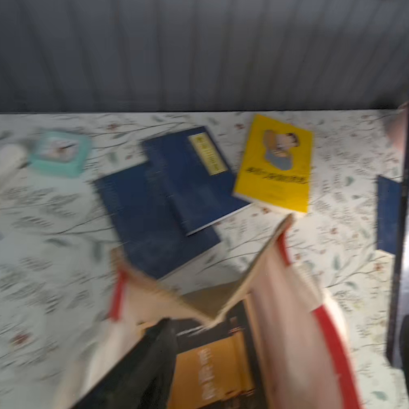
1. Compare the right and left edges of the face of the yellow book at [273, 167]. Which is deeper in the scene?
the right edge
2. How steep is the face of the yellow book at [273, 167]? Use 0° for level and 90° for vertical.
1°
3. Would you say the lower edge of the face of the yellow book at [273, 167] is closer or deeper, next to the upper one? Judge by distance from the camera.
closer
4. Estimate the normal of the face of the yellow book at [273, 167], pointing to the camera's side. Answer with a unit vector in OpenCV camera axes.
[0.09, -0.46, -0.88]
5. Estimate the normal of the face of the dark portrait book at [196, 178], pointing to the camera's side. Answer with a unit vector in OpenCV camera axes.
[0.15, -0.47, -0.87]
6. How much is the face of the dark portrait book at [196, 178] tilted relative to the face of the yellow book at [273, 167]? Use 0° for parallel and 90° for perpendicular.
4°
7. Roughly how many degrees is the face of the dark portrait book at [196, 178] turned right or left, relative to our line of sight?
right by 9°
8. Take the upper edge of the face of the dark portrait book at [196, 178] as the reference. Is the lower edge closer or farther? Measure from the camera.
closer
